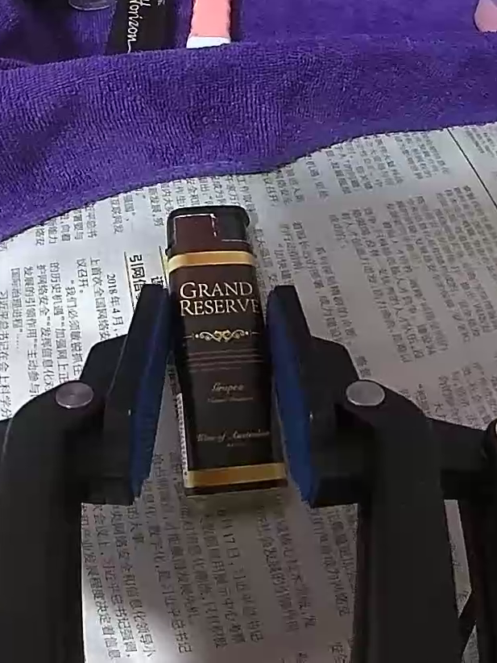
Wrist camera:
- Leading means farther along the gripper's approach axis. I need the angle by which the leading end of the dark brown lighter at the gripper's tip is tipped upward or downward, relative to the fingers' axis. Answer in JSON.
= {"direction": "up", "degrees": 42}
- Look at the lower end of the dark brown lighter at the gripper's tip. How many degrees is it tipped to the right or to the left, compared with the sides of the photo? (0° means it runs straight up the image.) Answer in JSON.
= {"direction": "right", "degrees": 6}
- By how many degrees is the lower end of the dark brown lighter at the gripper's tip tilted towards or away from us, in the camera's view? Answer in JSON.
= {"direction": "towards", "degrees": 13}
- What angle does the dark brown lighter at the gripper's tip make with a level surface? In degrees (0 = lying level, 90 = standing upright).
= 7°.
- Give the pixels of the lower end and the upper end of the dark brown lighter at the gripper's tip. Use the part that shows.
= (237, 491) and (206, 205)
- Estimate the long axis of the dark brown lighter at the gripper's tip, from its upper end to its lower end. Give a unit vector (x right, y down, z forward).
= (0.13, 0.96, -0.24)
